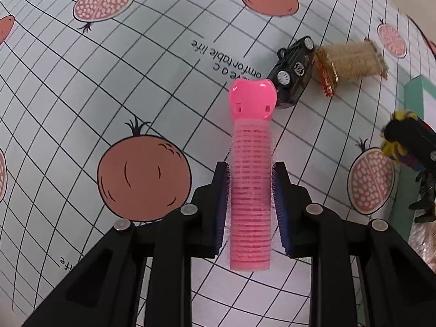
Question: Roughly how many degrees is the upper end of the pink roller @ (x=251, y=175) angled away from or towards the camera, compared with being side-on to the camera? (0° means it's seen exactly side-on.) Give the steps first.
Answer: Ends: upper (x=251, y=78); lower (x=250, y=270)
Axis, lower to upper (right, down, forward): [0.04, -0.99, 0.12]
Result: 5° away

